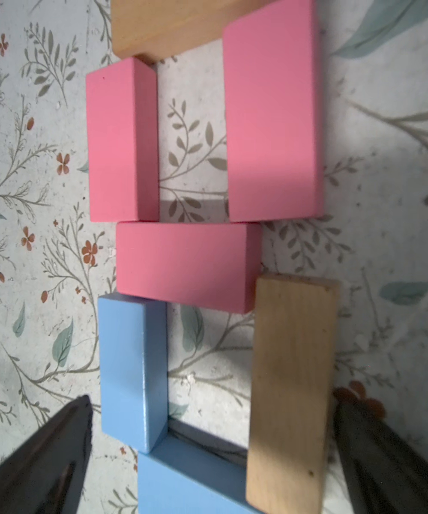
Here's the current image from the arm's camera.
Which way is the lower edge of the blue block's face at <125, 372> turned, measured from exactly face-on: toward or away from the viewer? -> away from the viewer
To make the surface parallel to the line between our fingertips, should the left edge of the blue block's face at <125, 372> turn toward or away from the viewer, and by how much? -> turn it toward the viewer by 27°
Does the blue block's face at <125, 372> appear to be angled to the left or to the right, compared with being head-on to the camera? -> to the left
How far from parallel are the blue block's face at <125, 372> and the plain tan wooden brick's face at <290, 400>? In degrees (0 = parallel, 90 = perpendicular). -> 0°
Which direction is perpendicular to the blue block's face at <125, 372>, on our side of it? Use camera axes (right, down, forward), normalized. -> (-0.48, 0.08, -0.87)
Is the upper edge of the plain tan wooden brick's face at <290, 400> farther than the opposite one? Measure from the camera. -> nope
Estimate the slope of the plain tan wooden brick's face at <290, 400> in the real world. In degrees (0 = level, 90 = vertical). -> 1°
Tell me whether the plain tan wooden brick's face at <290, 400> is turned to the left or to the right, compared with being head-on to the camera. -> to the left
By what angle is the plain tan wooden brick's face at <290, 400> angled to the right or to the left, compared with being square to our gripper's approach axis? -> to the left by 29°
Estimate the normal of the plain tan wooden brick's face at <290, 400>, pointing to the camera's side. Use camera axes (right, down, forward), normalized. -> (-0.48, 0.08, -0.87)
